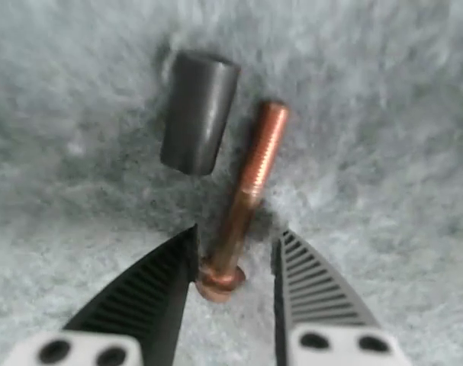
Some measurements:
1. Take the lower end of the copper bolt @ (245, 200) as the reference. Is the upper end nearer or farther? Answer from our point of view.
nearer
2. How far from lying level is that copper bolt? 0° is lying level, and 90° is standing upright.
3°
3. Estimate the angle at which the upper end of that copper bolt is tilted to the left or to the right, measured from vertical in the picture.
right by 19°
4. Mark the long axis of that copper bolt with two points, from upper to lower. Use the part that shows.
(279, 102) and (211, 300)
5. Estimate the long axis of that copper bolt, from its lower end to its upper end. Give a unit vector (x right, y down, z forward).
(0.28, -0.89, -0.35)
